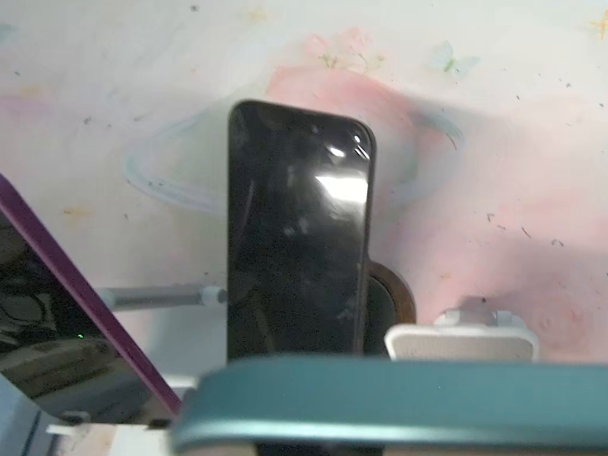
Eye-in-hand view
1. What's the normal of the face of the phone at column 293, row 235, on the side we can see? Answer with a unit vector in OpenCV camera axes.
[-0.51, 0.15, -0.85]
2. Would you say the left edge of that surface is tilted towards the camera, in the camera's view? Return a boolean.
False
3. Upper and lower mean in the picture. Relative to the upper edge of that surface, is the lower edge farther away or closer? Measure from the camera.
Farther away
